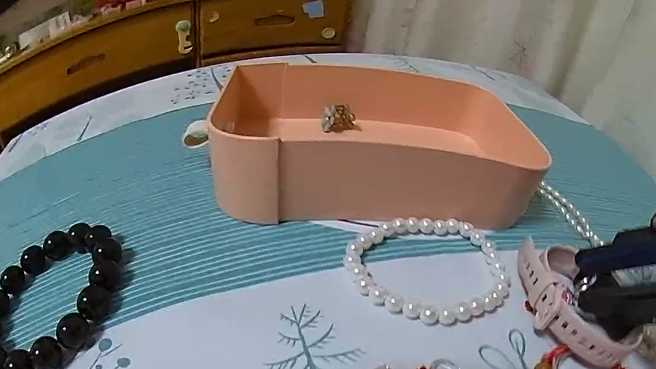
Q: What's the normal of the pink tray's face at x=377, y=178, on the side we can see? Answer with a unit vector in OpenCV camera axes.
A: x=0.06, y=0.57, z=-0.82
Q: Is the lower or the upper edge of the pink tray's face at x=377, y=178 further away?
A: Lower
